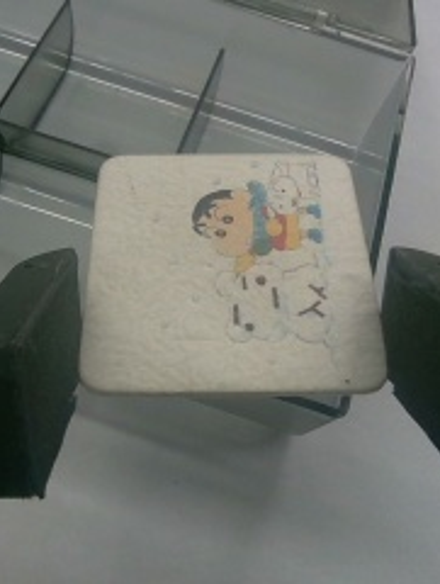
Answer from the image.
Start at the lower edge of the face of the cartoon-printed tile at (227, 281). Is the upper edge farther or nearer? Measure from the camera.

farther

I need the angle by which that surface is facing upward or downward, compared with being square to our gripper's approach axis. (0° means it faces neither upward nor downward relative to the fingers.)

up by 44°

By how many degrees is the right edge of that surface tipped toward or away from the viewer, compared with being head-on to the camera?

away by 4°

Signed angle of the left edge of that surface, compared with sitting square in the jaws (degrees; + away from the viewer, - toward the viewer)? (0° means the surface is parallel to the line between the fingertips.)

0

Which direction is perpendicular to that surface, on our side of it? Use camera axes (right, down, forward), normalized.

(0.05, -0.44, -0.90)

